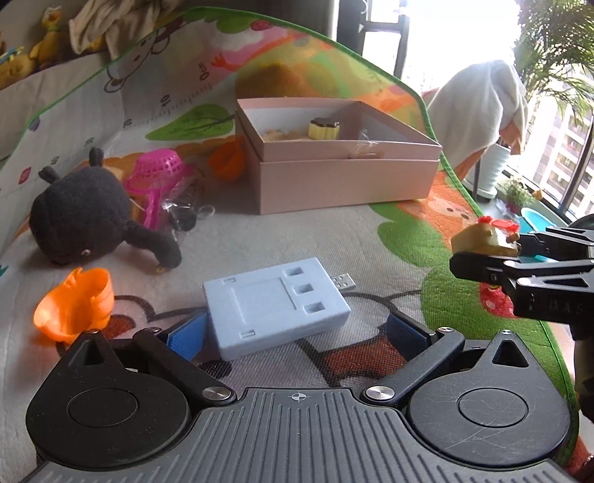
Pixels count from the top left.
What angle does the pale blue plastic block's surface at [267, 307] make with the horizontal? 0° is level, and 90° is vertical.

5°.

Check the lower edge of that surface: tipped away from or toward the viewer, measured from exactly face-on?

Toward the viewer.

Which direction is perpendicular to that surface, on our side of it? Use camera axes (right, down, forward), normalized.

(0.06, -0.70, -0.71)

